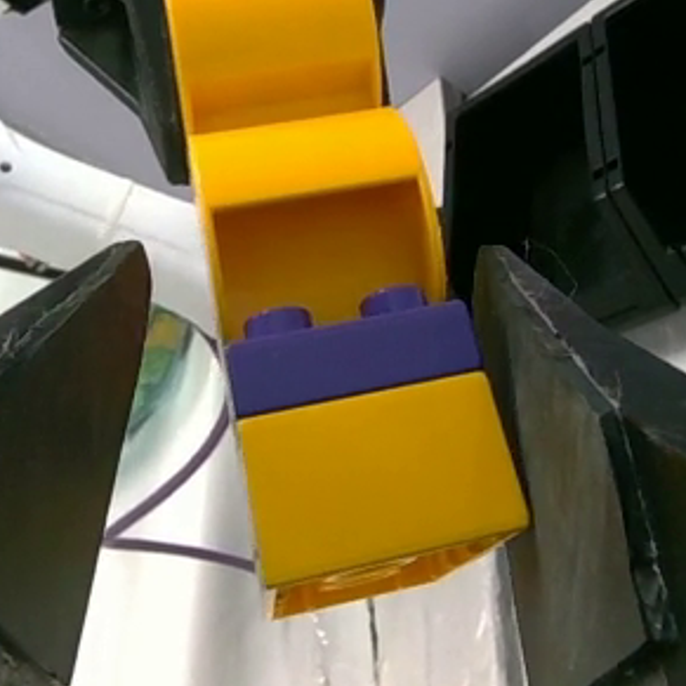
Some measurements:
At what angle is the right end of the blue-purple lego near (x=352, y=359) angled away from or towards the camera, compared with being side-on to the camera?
5 deg away from the camera
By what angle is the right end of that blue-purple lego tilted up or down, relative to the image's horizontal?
12 deg up
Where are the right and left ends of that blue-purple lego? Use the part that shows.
(x=474, y=332) and (x=229, y=385)
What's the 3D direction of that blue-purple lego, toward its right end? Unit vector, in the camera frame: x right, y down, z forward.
[0.98, -0.21, 0.08]
